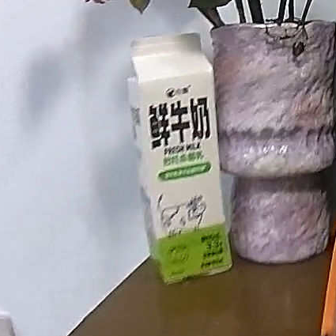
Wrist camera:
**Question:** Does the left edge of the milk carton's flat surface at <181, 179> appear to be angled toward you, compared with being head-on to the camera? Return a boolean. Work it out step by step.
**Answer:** Normal (right, down, forward): [0.20, 0.18, -0.96]
Result: true

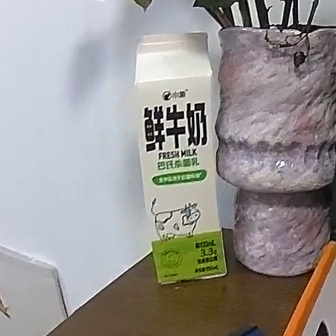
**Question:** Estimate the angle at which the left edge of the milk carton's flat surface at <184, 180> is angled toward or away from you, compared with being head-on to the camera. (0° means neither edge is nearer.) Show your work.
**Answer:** Normal (right, down, forward): [0.02, 0.27, -0.96]
Result: toward by 3°

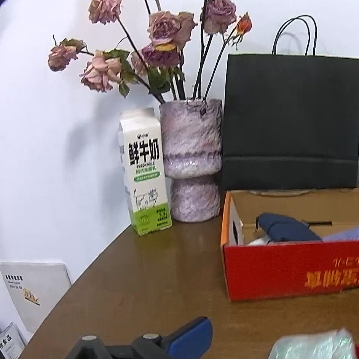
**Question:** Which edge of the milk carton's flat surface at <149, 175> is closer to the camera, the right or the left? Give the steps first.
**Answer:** Normal (right, down, forward): [0.33, 0.13, -0.93]
Result: left

